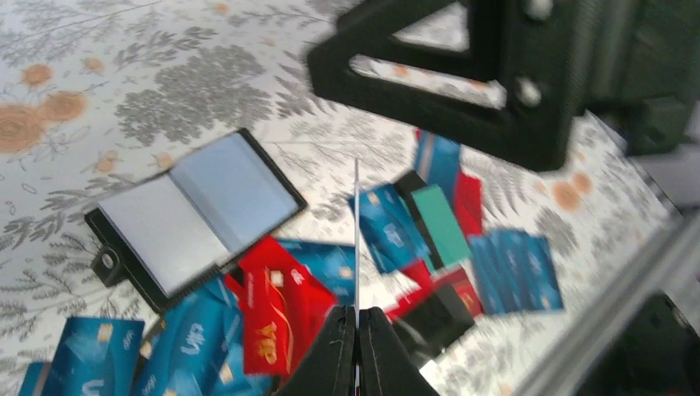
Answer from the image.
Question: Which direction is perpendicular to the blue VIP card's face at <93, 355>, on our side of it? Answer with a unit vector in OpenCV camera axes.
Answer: x=0.27, y=-0.37, z=-0.89

